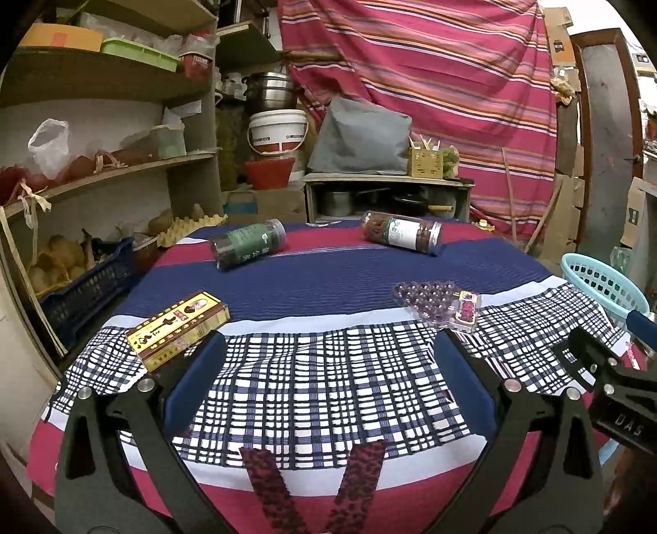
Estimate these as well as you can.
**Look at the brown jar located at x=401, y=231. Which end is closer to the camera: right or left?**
right

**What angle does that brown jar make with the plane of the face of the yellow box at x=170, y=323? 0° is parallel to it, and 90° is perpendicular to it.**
2 degrees

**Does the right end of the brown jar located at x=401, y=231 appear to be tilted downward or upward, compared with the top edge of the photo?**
down

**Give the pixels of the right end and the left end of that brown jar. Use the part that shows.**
x=441, y=240 and x=360, y=223

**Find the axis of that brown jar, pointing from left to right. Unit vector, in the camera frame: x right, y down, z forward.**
[0.78, 0.26, -0.58]

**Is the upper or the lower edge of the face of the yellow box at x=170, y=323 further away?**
upper

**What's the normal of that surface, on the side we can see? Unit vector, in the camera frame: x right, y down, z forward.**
[0.00, -0.89, -0.45]

